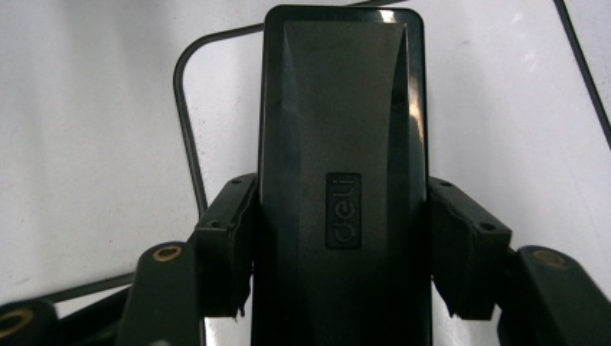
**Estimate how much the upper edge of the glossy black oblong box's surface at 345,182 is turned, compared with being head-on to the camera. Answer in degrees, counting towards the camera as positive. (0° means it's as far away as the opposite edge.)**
-5

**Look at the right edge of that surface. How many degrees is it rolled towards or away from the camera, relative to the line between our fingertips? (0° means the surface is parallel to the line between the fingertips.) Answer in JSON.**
{"direction": "towards", "degrees": 1}

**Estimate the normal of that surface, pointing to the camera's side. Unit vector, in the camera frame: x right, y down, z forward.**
x=-0.01, y=-0.11, z=-0.99

